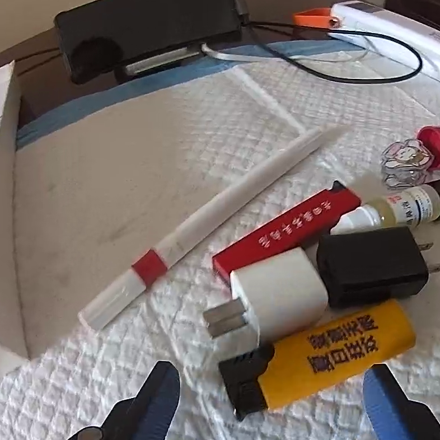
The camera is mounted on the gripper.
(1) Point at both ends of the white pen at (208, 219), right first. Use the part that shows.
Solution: (340, 121) and (86, 328)
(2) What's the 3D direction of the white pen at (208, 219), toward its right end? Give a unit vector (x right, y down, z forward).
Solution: x=0.70, y=-0.58, z=0.42
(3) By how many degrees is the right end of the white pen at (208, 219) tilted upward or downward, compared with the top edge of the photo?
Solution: 39° upward
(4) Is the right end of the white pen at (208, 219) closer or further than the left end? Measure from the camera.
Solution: Further
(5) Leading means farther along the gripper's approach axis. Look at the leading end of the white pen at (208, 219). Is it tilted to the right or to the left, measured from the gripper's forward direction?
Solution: To the right
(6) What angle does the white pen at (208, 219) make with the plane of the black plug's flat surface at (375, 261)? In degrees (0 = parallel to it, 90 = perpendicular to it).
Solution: 2°
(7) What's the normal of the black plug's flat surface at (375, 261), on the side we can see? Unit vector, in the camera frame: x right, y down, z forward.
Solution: x=-0.05, y=-0.66, z=-0.75
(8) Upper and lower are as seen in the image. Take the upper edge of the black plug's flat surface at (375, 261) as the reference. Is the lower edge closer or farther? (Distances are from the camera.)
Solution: Closer
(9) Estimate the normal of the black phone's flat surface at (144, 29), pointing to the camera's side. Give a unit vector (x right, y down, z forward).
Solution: x=0.38, y=0.29, z=-0.88
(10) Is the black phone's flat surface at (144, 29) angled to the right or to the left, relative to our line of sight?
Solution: To the right
